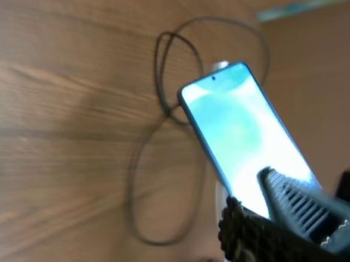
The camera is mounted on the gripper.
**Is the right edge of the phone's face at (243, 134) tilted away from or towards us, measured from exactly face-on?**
away from us

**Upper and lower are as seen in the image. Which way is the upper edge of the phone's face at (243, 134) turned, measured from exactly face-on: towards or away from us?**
away from us

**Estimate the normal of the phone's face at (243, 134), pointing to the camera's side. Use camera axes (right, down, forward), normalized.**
(0.32, -0.17, -0.93)

